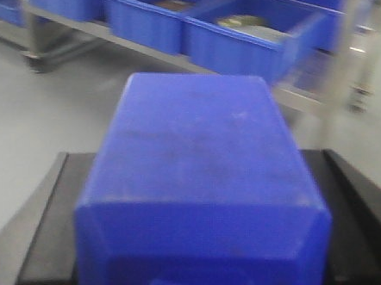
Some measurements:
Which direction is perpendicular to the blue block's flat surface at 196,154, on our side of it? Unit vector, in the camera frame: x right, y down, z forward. (0.02, -0.85, -0.53)
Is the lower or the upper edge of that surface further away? The upper edge.
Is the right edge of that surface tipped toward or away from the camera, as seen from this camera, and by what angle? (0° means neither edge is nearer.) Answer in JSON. {"direction": "away", "degrees": 3}
